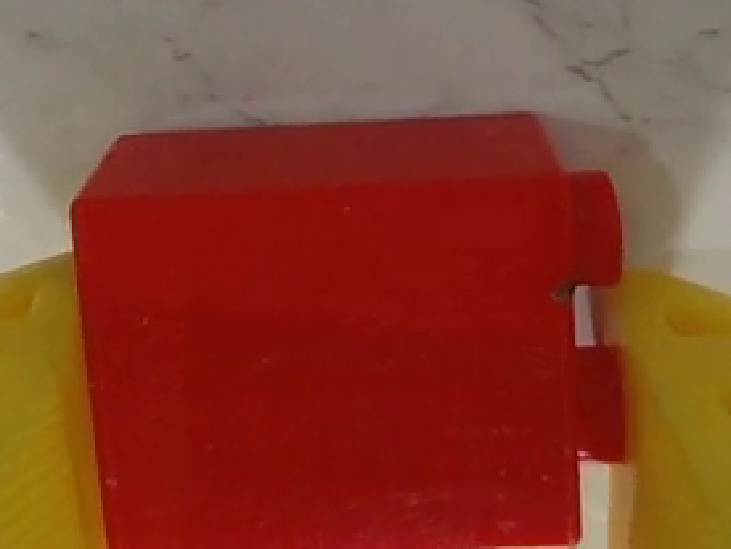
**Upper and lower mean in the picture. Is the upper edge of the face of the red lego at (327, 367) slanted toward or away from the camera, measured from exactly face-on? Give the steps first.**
Normal (right, down, forward): x=0.00, y=0.40, z=-0.92
Result: Toward the camera

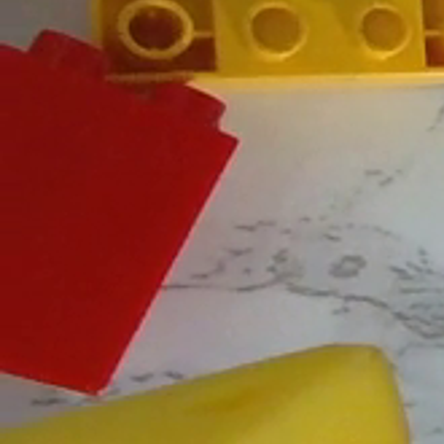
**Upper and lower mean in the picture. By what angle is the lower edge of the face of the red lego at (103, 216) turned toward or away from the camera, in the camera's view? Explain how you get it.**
Normal (right, down, forward): x=0.10, y=0.00, z=-1.00
Result: 0 degrees

